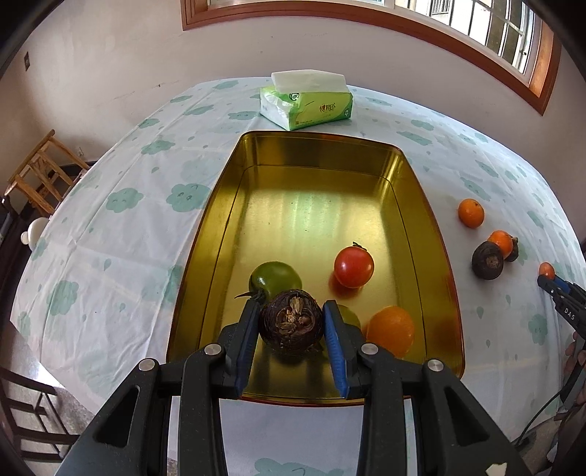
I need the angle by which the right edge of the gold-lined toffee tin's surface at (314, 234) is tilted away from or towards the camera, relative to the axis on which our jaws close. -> away from the camera by 1°
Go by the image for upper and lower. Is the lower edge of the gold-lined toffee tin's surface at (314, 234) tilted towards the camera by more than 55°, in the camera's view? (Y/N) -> N
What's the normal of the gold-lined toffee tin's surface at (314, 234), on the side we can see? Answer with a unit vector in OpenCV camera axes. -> (0.04, -0.58, -0.82)
